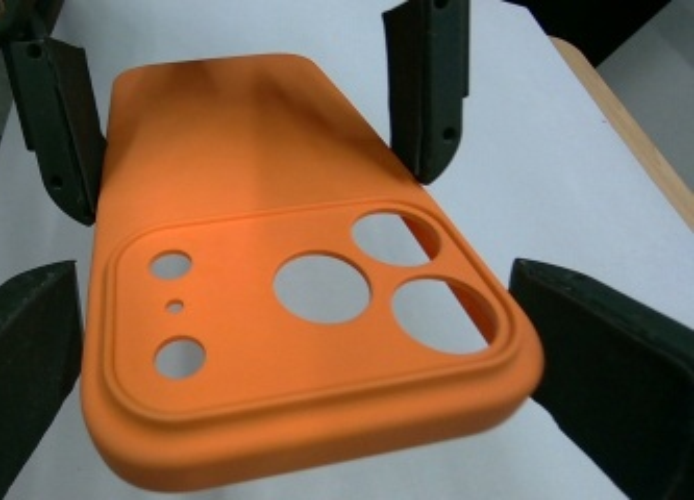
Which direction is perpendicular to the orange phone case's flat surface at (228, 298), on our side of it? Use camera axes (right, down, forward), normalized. (0.12, -0.74, -0.66)
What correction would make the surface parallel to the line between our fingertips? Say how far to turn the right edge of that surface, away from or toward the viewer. turn it away from the viewer by 1°
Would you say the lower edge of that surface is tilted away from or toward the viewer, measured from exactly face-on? toward the viewer
